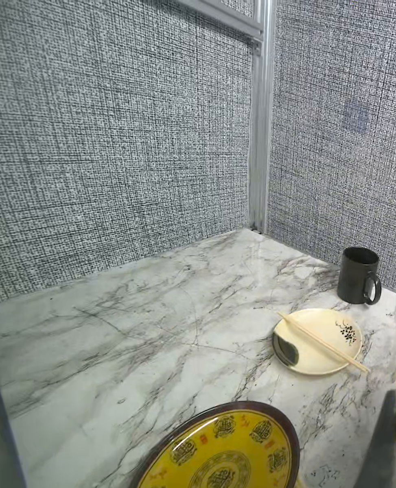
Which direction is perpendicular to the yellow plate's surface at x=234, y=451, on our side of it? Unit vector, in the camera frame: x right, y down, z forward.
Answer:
x=-0.06, y=-0.87, z=-0.49
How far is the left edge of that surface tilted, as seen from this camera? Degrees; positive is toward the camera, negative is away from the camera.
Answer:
-6
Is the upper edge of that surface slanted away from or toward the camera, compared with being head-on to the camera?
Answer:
Away.
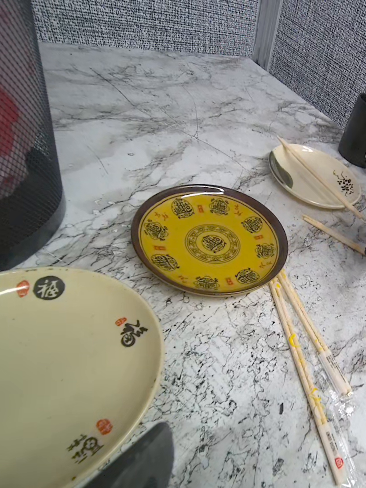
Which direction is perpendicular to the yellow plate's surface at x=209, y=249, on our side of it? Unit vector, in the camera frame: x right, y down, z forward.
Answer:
x=0.04, y=-0.70, z=-0.71
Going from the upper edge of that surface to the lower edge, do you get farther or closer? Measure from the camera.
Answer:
Closer.
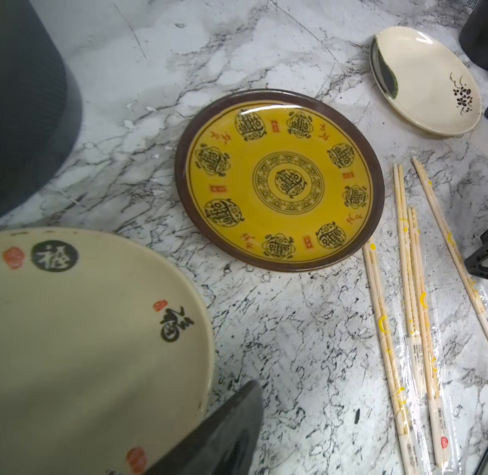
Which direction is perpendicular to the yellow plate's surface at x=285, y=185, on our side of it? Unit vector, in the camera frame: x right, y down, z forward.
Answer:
x=-0.06, y=-0.35, z=-0.94
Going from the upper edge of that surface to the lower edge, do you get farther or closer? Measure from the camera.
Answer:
Closer.
